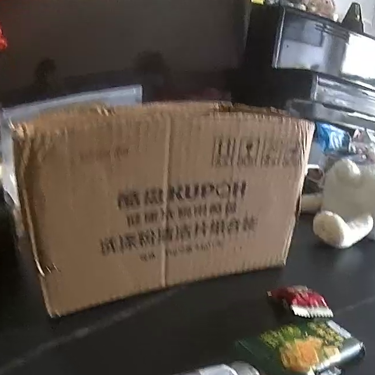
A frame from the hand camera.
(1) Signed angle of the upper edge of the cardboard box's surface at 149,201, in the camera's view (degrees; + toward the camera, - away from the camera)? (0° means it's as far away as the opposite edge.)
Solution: 20
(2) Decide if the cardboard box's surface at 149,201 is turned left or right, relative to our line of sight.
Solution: Right
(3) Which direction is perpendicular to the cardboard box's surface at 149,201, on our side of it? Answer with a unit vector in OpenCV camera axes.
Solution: x=0.37, y=0.31, z=-0.88
